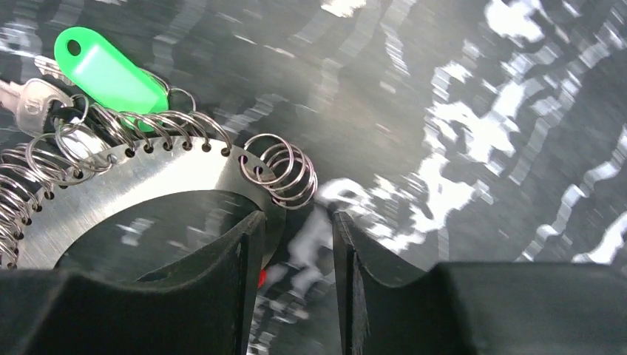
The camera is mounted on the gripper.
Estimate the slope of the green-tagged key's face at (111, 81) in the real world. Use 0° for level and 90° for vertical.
6 degrees.
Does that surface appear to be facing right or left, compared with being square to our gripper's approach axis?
Right.
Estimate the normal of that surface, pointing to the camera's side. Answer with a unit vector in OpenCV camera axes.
[0.15, 0.29, -0.95]
